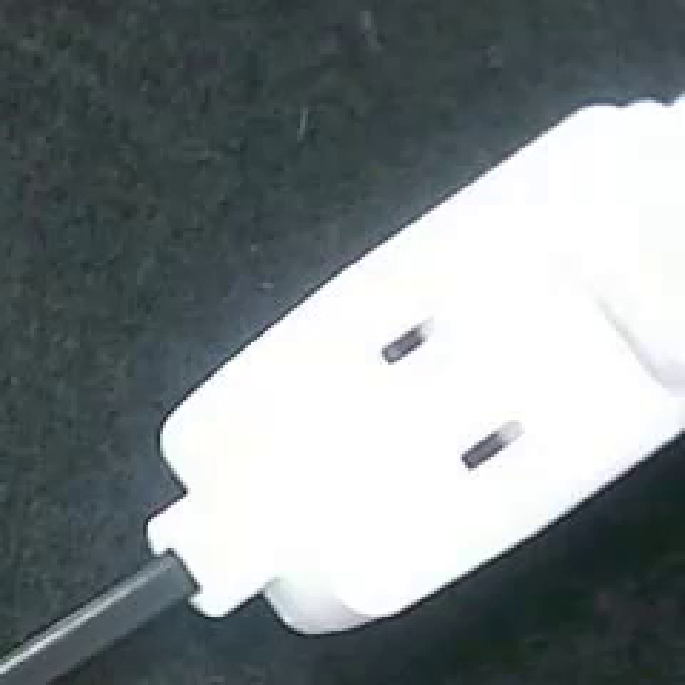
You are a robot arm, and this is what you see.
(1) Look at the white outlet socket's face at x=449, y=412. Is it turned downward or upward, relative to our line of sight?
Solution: Up
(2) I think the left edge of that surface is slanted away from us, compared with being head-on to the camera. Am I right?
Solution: No
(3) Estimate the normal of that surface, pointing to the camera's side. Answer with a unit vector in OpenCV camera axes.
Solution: (0.24, -0.21, -0.95)
